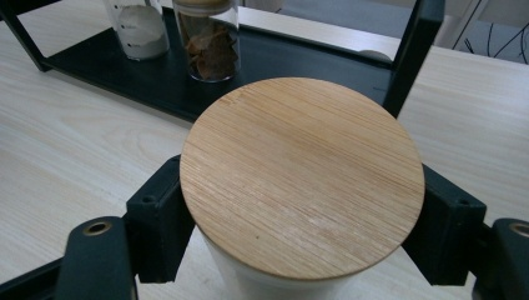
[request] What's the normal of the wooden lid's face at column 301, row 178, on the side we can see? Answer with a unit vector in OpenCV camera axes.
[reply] [0.00, -0.59, -0.81]
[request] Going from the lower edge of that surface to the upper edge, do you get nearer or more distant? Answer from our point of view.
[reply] More distant.
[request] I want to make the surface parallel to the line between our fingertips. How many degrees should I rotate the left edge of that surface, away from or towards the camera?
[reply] Turn it 1 deg towards the camera.
